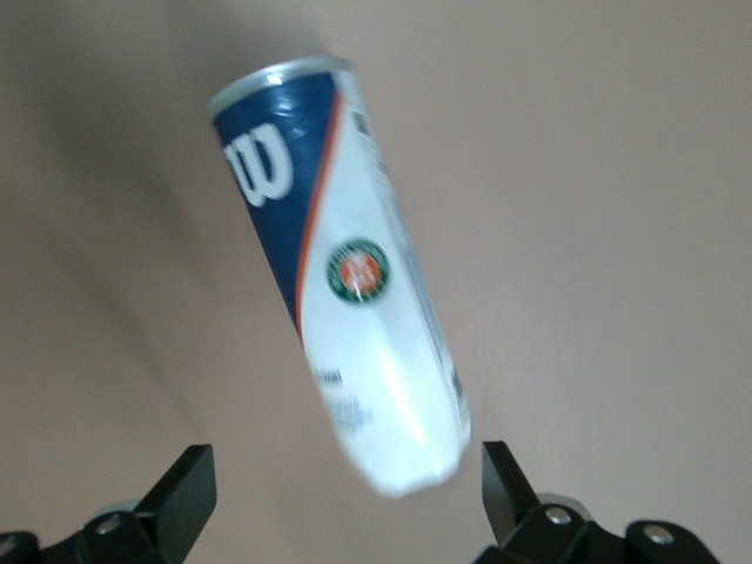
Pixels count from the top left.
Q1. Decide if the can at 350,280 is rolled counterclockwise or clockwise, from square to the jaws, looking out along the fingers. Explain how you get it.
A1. Ends: lower 423,489; upper 275,64
Axis, upper to lower (right, down, forward): [0.32, 0.94, 0.16]
Fingers: [0.00, -0.11, 0.99]
Result: Counterclockwise

